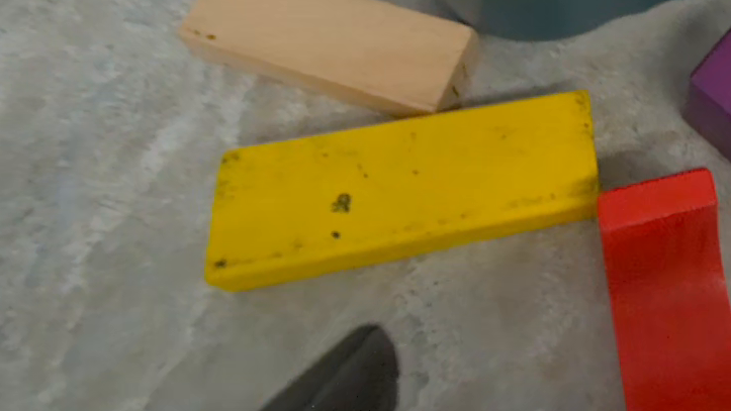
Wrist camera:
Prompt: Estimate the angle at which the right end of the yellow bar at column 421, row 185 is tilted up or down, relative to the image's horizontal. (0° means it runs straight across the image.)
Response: up by 13 degrees

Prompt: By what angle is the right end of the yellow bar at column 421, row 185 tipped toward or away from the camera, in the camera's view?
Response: toward by 15 degrees

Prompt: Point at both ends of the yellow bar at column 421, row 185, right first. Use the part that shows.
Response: column 595, row 144 and column 204, row 237

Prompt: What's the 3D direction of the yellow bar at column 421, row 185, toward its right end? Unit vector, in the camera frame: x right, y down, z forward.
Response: [0.94, -0.16, -0.31]

